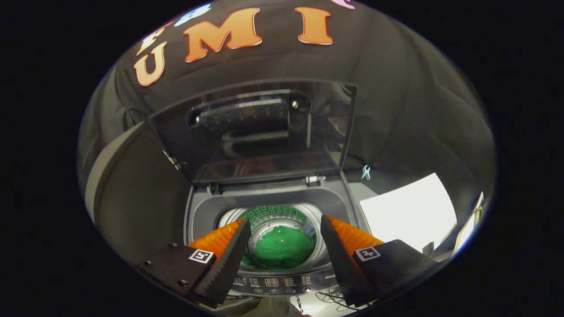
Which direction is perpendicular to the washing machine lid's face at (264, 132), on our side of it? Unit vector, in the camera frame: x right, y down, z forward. x=0.11, y=0.64, z=-0.76
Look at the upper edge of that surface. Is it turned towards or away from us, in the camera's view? towards
